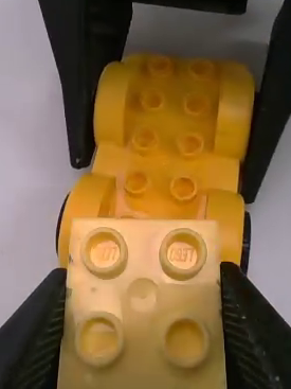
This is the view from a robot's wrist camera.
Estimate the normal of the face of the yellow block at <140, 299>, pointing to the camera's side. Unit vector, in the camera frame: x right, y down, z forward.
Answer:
(-0.03, -0.29, -0.96)
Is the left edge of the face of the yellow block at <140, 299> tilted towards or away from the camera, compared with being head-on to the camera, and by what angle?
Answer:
Away by 3 degrees.
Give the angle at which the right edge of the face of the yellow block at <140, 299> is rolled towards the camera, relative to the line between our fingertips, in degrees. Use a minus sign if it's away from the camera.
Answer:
2
